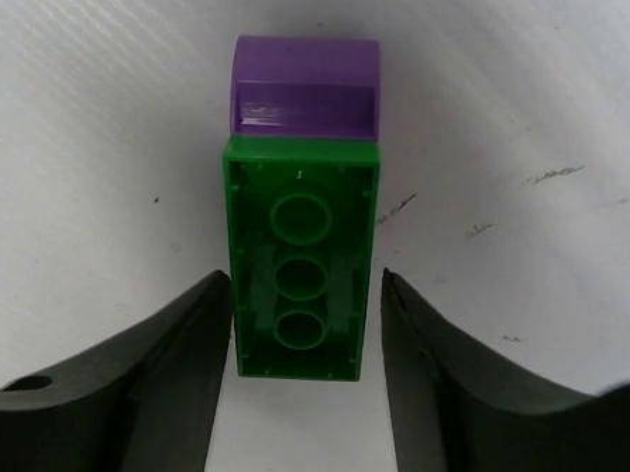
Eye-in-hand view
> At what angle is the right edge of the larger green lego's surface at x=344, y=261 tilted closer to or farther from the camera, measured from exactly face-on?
Closer by 1°
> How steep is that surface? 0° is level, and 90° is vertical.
2°
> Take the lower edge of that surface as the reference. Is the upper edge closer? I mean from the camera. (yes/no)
Yes
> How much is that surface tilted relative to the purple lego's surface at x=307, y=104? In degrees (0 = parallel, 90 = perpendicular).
28°
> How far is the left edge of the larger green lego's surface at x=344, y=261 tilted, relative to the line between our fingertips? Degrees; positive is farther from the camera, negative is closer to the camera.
2
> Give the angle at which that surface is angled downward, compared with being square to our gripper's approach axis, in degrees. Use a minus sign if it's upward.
-17
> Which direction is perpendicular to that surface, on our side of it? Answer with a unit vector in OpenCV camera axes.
x=-0.06, y=0.57, z=-0.82
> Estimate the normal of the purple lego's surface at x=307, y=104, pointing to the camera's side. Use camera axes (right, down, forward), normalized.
x=-0.03, y=0.12, z=-0.99
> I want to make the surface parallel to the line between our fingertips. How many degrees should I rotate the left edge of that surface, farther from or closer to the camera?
0°
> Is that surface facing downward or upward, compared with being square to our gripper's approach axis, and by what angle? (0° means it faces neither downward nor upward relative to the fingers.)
Up by 45°
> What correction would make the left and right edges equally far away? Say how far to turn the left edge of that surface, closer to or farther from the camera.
Turn it closer to the camera by 2°
